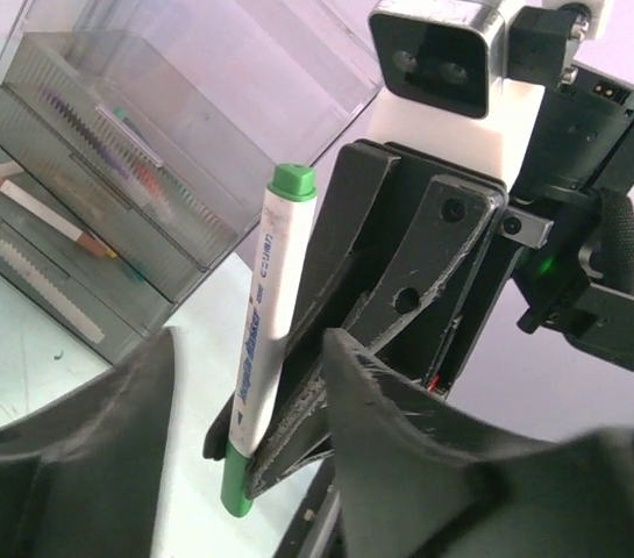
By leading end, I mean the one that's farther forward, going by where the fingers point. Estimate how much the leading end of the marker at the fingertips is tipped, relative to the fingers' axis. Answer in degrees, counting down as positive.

-67

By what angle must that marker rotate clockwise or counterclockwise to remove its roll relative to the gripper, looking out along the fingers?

Turn it 10 deg counterclockwise

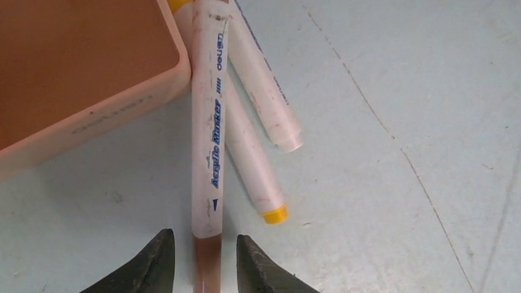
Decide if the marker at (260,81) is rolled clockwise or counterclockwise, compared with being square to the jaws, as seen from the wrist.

Counterclockwise

